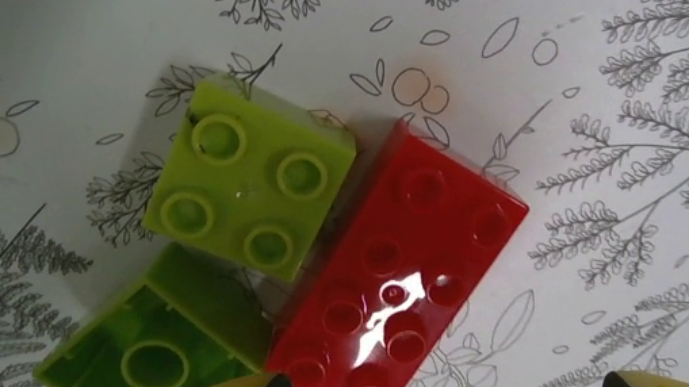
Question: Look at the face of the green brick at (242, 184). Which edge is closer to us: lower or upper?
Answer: Upper.

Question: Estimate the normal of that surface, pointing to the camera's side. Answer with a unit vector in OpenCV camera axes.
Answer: (0.01, 0.30, -0.95)

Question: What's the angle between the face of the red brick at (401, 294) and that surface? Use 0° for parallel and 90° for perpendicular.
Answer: 1 degree.

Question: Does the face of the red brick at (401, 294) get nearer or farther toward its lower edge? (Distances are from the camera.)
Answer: Farther.

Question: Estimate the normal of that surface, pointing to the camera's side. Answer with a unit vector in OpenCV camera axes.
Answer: (0.01, 0.29, -0.96)

